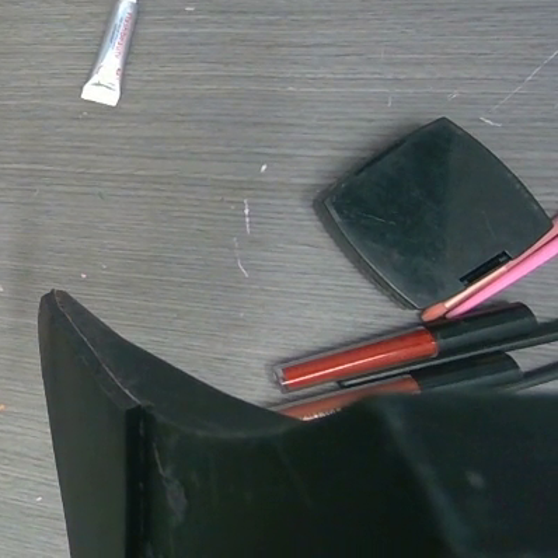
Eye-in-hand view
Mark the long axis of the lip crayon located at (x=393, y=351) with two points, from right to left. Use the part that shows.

(x=535, y=318) and (x=276, y=379)

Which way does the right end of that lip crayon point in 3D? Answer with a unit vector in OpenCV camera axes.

x=0.94, y=-0.31, z=0.16

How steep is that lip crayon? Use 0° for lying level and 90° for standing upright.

2 degrees

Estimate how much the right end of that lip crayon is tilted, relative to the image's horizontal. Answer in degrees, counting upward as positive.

13

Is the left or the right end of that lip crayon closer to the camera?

left

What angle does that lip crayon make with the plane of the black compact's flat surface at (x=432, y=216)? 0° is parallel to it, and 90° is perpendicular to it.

2 degrees

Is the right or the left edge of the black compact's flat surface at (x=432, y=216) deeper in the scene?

right

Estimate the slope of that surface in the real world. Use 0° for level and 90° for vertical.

0 degrees

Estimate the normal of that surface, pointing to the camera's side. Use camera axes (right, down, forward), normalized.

x=0.20, y=0.01, z=-0.98

